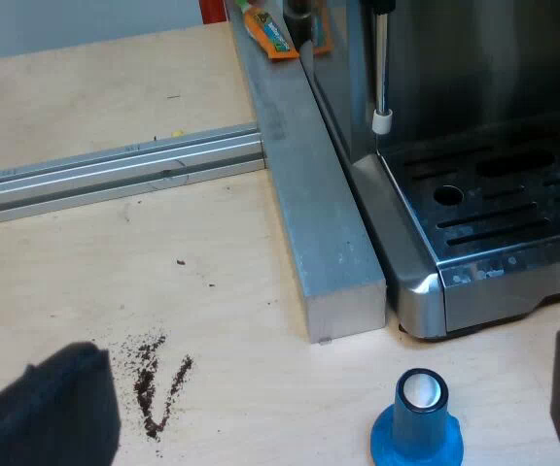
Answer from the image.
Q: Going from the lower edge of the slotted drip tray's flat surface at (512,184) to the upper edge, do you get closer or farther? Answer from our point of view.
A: farther
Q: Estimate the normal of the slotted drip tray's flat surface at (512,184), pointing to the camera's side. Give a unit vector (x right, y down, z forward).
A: (-0.11, -0.69, -0.71)
